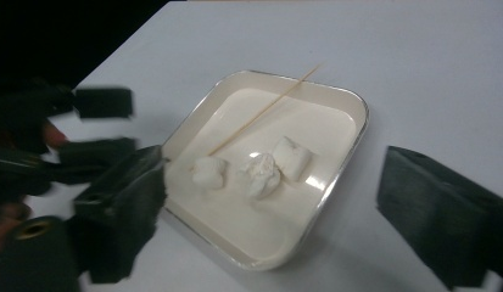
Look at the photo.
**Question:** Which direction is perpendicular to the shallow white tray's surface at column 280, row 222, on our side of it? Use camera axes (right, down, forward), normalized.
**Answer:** [-0.33, -0.56, -0.76]

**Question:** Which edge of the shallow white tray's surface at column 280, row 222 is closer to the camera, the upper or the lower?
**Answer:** The lower edge.

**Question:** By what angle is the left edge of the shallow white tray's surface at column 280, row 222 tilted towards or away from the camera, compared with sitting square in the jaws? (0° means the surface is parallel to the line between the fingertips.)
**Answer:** Away from the camera by 21°.

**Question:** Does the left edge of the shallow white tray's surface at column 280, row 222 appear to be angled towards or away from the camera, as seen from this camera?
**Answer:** Away from the camera.

